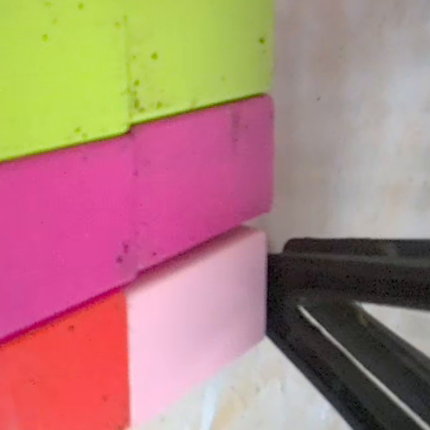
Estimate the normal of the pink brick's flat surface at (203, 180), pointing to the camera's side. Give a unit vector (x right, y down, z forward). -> (0.89, 0.12, -0.45)
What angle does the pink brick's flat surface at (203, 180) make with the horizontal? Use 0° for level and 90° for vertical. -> 0 degrees.
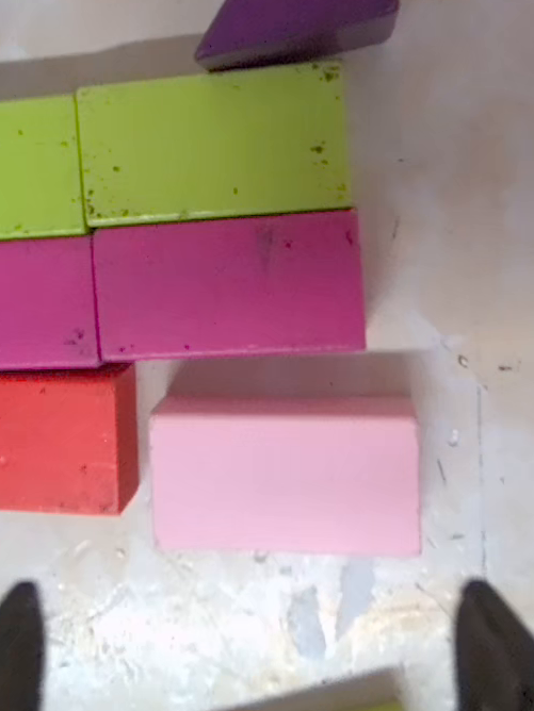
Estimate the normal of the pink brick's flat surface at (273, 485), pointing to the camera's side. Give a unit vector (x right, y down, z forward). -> (-0.10, 0.25, -0.96)
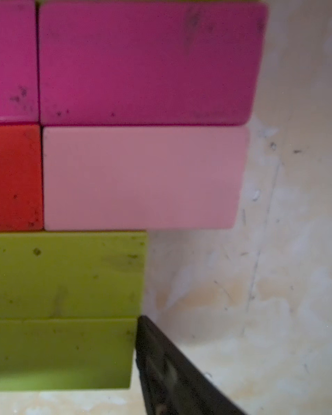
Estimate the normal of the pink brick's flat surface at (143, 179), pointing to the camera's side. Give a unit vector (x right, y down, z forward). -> (0.46, 0.25, -0.85)
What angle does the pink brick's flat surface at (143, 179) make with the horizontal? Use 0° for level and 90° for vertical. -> 0 degrees.
